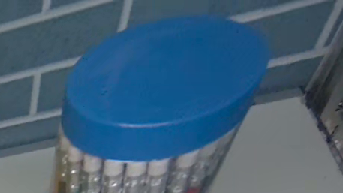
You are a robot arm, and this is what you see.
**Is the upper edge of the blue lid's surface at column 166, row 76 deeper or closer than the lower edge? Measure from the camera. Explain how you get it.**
Normal (right, down, forward): (0.21, -0.81, -0.55)
Result: Deeper.

